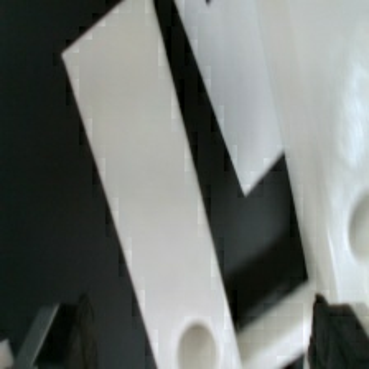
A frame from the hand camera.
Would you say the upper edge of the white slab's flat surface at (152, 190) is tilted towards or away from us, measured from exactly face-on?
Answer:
Towards.
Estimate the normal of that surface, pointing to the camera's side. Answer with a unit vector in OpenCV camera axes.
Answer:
x=0.02, y=0.26, z=-0.97
